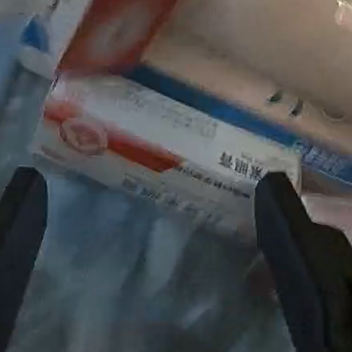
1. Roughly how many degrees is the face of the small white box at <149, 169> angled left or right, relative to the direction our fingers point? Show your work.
Normal (right, down, forward): [-0.27, 0.83, -0.49]
Fingers: [-0.07, -0.49, 0.87]
Result: 20 degrees left.
